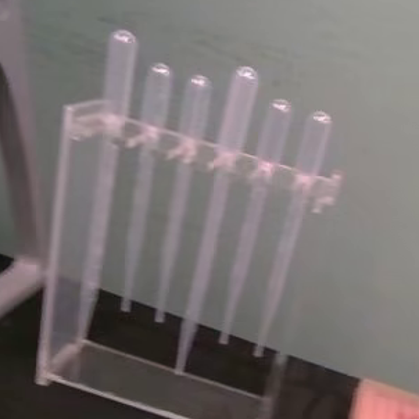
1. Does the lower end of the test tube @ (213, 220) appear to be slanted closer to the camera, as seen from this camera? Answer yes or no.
no
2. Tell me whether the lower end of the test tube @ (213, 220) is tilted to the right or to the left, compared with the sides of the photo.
to the left
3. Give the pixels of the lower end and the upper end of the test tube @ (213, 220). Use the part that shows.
(180, 372) and (247, 66)
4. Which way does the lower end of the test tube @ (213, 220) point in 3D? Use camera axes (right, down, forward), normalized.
[-0.19, 0.89, 0.40]
